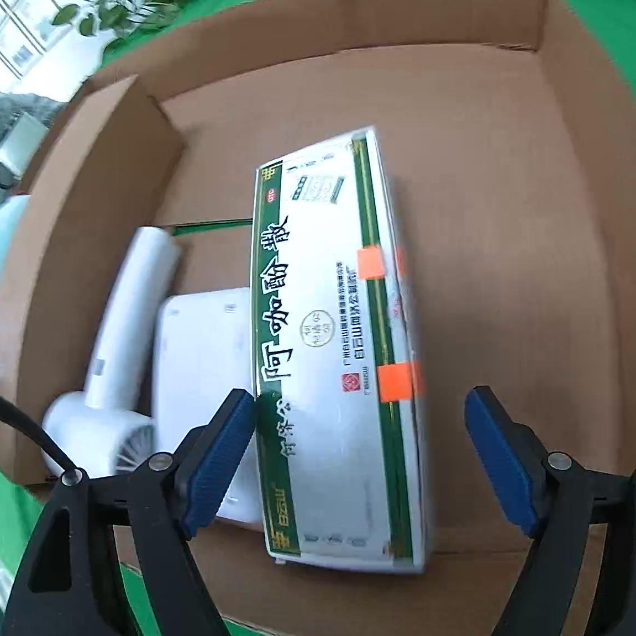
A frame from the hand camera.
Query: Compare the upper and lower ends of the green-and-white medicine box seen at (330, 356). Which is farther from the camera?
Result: Upper
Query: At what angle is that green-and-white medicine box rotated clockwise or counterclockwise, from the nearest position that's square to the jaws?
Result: Counterclockwise by 6 deg
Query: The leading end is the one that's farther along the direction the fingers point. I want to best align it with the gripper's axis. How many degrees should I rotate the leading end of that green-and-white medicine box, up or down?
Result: Turn it down by 56 deg
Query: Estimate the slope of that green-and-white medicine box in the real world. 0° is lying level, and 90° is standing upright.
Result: 1 deg
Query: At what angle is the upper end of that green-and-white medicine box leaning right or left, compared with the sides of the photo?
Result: Left by 3 deg
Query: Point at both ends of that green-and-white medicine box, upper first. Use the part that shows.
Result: (322, 127) and (349, 582)
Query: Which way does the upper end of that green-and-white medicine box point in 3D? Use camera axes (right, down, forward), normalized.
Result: x=-0.04, y=-0.96, z=0.29
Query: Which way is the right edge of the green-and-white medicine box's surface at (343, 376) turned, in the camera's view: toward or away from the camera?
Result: Toward
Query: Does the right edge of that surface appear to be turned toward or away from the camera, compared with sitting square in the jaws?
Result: Toward
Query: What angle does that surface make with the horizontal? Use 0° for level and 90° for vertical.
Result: 7 deg
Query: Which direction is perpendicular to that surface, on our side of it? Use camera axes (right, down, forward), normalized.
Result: x=-0.42, y=-0.25, z=-0.88
